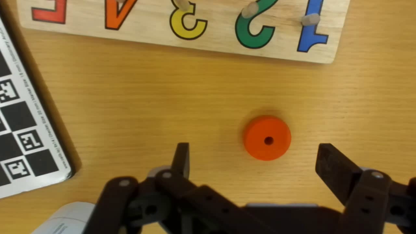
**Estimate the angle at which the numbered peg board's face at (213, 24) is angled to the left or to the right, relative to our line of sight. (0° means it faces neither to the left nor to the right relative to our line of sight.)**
2° to the right

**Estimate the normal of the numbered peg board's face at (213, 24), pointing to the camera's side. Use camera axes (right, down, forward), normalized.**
[0.01, 0.29, -0.96]

